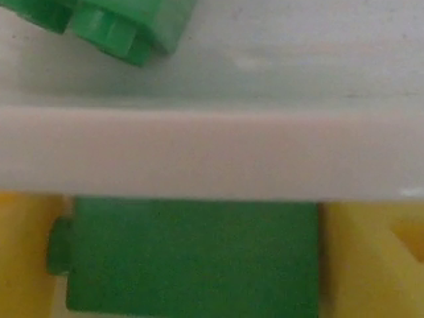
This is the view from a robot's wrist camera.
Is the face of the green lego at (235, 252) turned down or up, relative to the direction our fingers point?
up

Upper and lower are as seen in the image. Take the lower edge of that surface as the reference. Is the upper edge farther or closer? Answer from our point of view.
closer

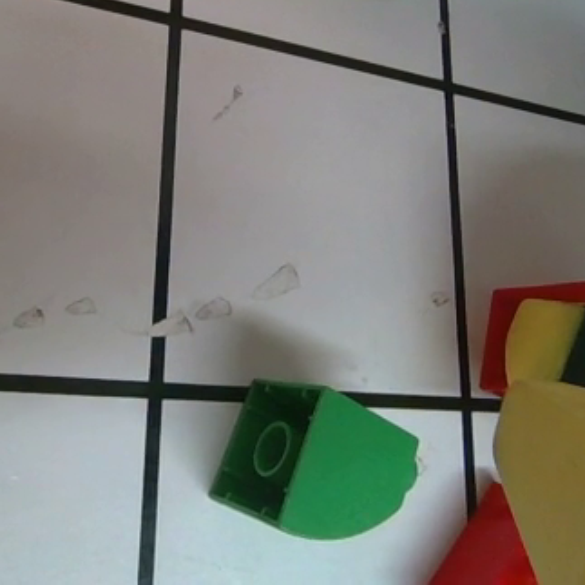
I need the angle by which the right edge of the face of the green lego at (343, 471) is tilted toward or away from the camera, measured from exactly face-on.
away by 38°

